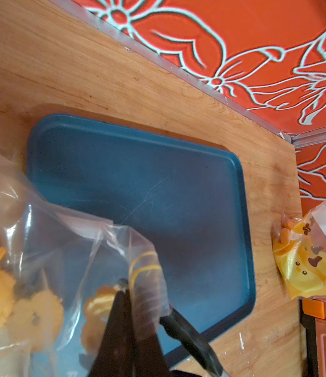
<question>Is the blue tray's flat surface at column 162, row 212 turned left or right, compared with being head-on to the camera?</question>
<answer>right</answer>
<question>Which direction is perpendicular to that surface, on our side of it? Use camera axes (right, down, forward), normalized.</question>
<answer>(0.70, -0.12, -0.71)</answer>
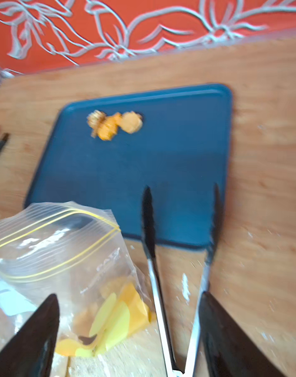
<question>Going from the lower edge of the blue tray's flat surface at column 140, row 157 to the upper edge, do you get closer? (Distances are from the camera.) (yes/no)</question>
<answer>no</answer>
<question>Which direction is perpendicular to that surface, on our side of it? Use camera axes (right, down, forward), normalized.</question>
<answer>(-0.31, -0.39, -0.87)</answer>
